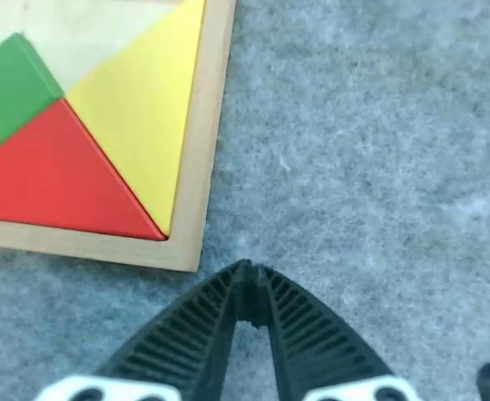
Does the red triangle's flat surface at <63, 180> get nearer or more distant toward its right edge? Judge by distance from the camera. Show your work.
Normal (right, down, forward): x=-0.17, y=-0.13, z=-0.98
Result: nearer
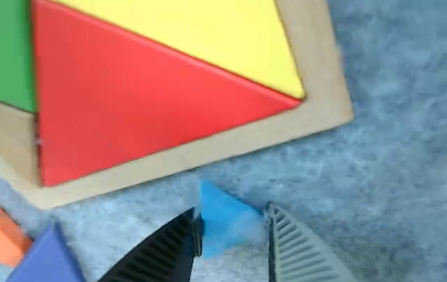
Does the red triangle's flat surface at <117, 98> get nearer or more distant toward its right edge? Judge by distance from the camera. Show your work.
Normal (right, down, forward): x=-0.16, y=0.54, z=-0.83
Result: nearer
